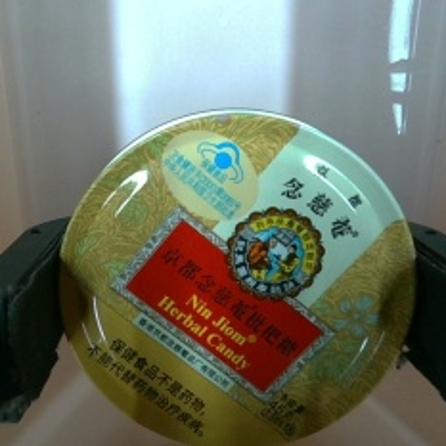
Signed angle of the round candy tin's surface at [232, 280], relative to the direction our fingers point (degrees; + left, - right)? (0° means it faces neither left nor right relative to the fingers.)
2

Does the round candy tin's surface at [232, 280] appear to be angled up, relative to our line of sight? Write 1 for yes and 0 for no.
0

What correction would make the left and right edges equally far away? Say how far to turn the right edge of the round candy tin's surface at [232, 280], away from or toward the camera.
Turn it toward the camera by 4°.

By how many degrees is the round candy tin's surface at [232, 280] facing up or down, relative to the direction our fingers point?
Up by 7°.

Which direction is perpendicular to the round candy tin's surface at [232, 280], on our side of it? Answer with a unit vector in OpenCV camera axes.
x=0.05, y=0.21, z=-0.98

